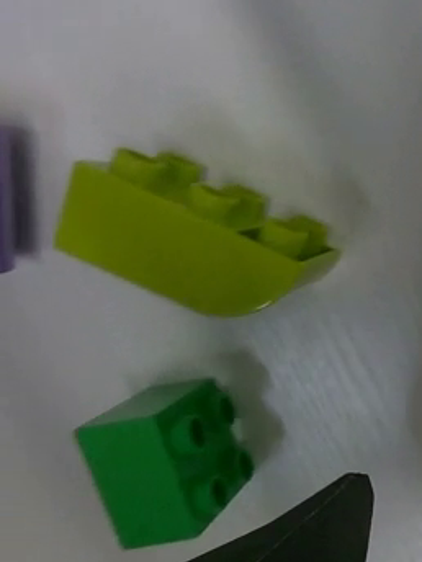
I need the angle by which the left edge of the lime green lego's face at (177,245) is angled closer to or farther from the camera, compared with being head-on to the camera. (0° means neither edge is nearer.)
farther from the camera by 27°
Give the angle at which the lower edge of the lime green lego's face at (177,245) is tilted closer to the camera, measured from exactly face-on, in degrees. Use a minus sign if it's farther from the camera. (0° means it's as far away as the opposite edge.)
-7
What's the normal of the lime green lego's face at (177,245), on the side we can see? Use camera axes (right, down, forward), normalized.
x=-0.41, y=0.15, z=-0.90
